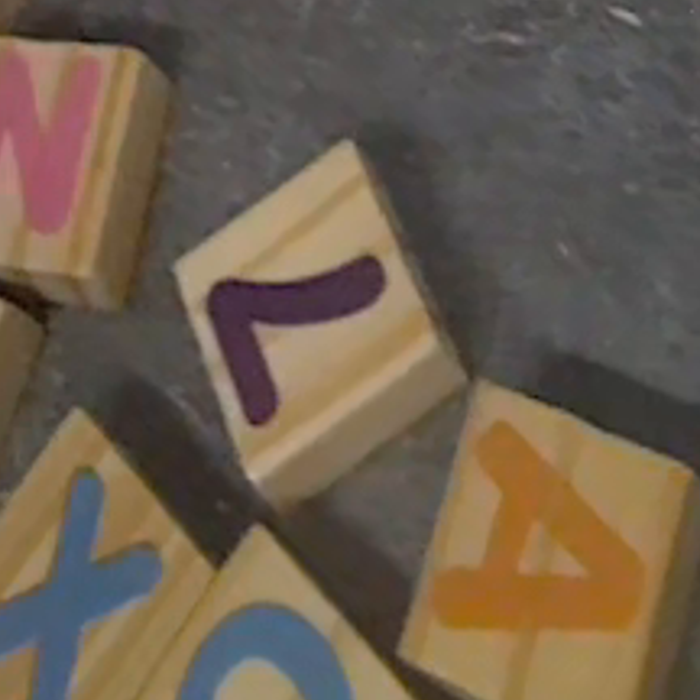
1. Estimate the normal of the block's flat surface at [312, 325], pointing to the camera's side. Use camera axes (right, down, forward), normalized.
(-0.33, -0.33, -0.89)
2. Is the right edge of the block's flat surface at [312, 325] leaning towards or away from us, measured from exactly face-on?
Towards.
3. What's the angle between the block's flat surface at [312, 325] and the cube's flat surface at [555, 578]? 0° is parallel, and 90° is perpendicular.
3 degrees.
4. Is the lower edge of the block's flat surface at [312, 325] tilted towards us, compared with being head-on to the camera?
Yes.
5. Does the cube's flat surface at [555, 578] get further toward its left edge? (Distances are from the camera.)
Yes.
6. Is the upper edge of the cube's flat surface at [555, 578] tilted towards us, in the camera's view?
No.
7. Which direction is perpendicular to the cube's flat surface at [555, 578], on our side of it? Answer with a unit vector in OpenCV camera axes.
(-0.34, -0.28, -0.90)
